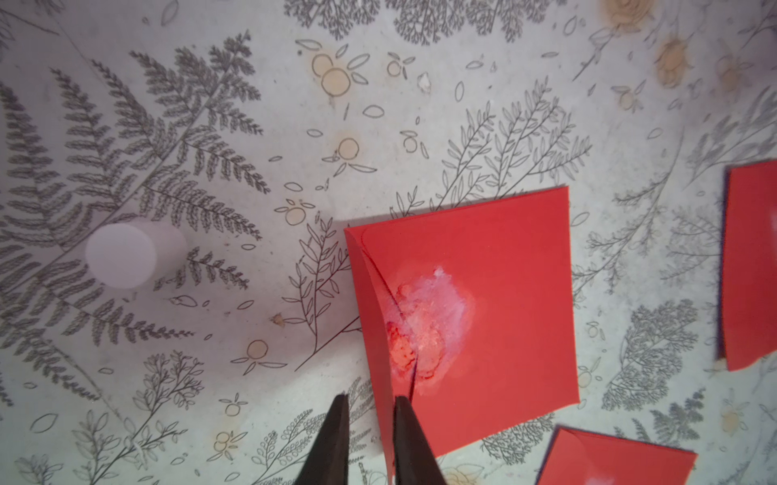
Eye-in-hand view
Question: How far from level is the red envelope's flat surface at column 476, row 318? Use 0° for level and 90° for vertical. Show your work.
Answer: Normal (right, down, forward): (0.23, 0.11, -0.97)
Up: (0.19, 0.11, -0.97)
Result: 2 deg

